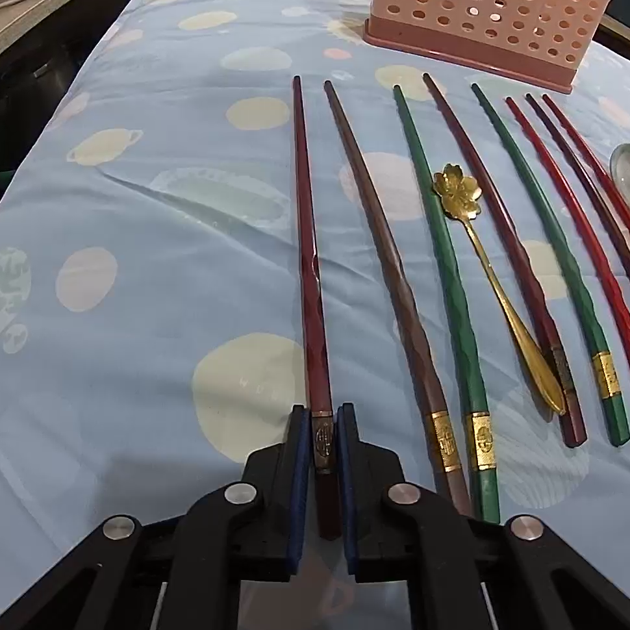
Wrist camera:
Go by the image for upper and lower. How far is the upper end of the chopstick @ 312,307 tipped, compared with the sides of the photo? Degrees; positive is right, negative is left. -4
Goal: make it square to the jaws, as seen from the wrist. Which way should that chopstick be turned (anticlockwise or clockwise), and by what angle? turn it 6° clockwise
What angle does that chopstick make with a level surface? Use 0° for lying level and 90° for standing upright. 0°
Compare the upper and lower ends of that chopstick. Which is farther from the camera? upper
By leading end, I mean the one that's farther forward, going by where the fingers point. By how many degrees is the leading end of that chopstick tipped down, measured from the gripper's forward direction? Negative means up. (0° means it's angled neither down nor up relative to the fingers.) -47
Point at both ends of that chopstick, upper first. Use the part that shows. 296,76 and 331,539
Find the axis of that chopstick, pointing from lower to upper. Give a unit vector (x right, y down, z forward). [-0.07, -0.89, 0.46]
